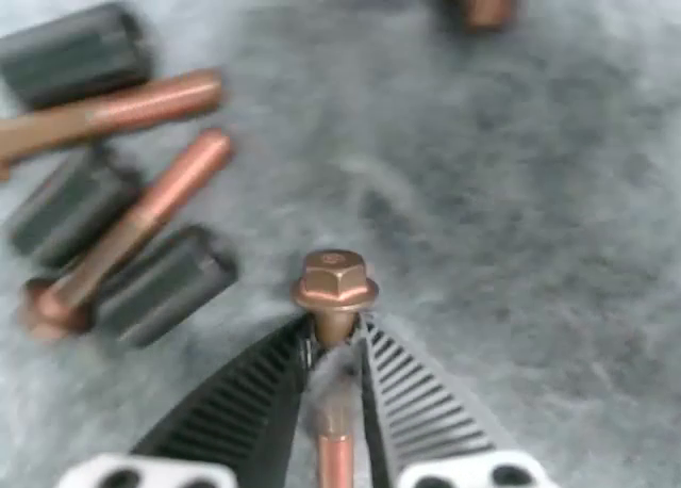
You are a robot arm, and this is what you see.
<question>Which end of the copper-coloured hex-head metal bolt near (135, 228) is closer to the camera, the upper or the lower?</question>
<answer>upper</answer>
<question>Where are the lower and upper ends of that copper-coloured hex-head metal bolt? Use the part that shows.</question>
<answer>(31, 333) and (226, 136)</answer>
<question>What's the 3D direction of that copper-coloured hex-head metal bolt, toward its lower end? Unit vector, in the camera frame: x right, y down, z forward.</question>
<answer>x=-0.73, y=0.66, z=0.15</answer>
